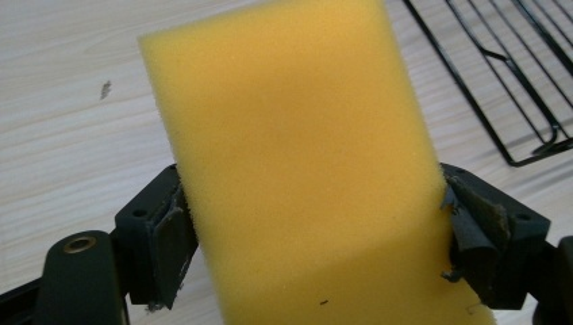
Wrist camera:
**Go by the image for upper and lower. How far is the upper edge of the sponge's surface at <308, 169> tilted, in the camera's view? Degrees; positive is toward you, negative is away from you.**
-3

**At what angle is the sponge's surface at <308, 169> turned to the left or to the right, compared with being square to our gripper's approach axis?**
5° to the right.

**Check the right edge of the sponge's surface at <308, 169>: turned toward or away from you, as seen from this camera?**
Away from me.

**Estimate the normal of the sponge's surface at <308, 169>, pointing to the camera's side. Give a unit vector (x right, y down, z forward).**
[0.07, -0.08, -0.99]

